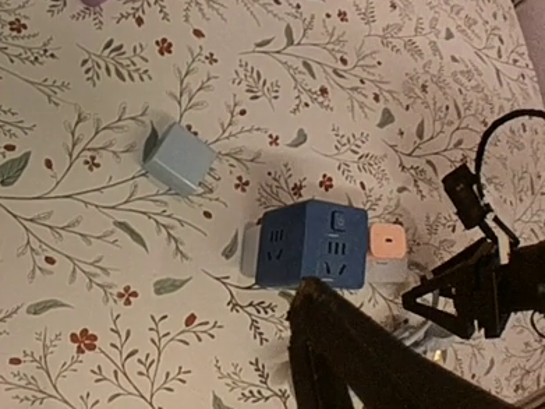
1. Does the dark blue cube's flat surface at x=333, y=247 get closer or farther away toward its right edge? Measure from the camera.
farther away
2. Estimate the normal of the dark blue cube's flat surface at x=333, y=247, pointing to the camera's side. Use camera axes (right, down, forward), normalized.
x=0.53, y=-0.16, z=-0.84
